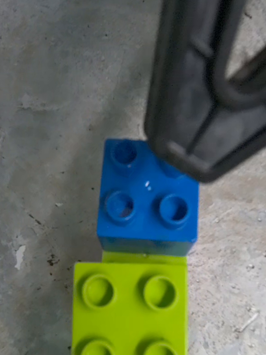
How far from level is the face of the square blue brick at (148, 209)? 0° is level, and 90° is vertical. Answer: 7 deg
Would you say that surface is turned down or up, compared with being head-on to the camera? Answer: up
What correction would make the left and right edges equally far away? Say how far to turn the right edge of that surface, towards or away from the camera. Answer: turn it 6 deg towards the camera
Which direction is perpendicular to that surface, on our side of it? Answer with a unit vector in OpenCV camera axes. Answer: [0.05, -0.32, -0.95]
